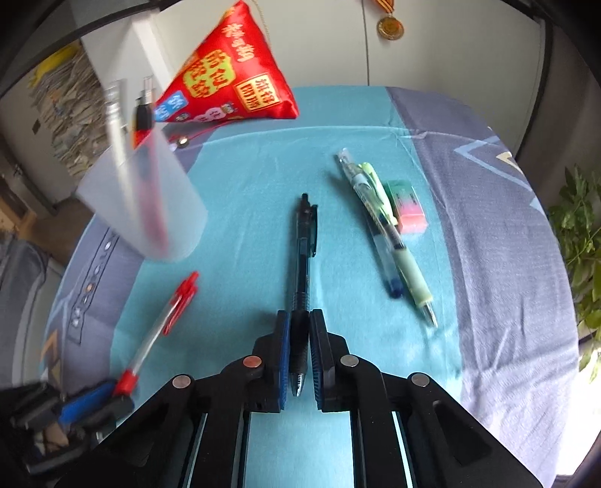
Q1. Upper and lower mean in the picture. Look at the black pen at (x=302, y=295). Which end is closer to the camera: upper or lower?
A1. Lower

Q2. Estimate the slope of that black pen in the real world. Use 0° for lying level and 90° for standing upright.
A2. 2 deg

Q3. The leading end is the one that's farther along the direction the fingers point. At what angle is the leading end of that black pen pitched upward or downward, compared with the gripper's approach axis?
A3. Up by 43 deg

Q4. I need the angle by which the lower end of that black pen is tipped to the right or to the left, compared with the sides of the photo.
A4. Left by 4 deg

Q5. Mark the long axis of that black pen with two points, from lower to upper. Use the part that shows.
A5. (x=294, y=396) and (x=308, y=193)

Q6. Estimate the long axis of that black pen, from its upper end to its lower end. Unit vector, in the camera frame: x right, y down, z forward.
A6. x=-0.07, y=0.82, z=-0.57

